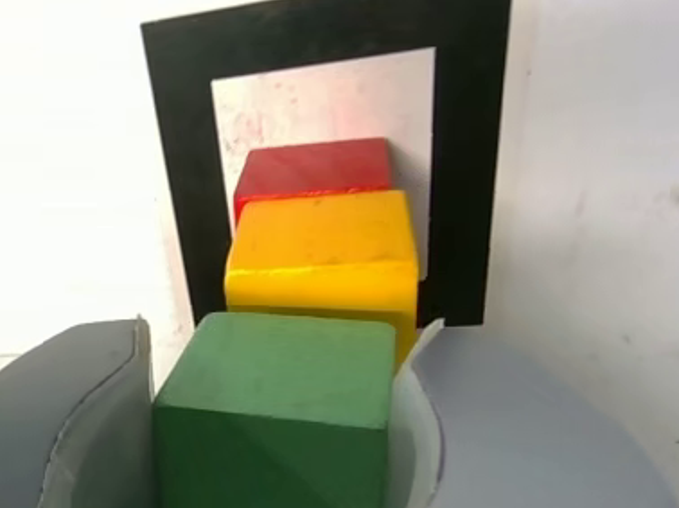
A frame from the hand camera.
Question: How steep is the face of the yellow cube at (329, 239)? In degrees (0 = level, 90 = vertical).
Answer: 89°.

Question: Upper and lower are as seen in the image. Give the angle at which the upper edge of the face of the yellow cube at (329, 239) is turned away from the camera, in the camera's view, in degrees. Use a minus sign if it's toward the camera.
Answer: 64

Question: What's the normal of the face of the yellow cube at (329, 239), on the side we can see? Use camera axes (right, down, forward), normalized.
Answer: x=-0.06, y=-0.89, z=-0.45

